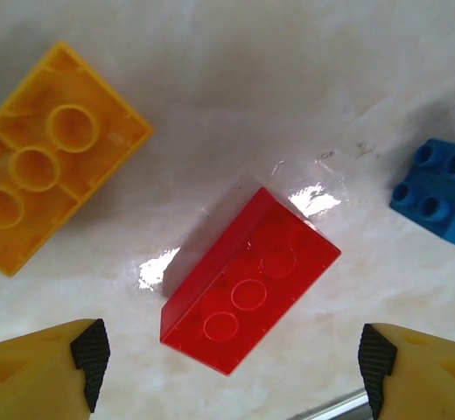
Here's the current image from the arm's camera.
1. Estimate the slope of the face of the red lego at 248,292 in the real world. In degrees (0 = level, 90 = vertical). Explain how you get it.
Normal (right, down, forward): (0.15, 0.32, -0.94)
Up: (0.15, 0.34, -0.93)
Result: 1 deg.
